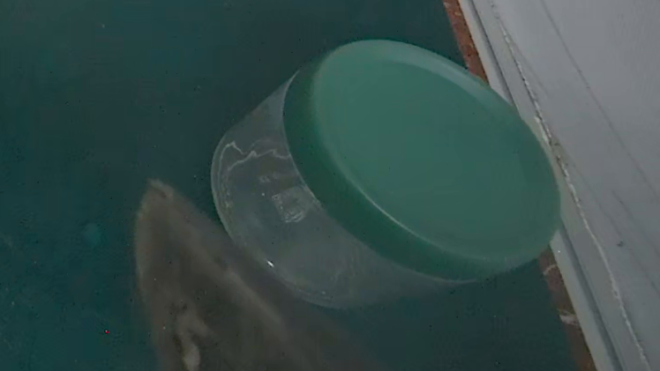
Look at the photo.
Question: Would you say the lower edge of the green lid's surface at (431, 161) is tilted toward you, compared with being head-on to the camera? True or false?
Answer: True.

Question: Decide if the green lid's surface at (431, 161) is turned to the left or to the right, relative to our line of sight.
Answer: Right.

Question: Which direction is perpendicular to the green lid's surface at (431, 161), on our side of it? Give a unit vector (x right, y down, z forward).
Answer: x=0.45, y=-0.31, z=-0.84

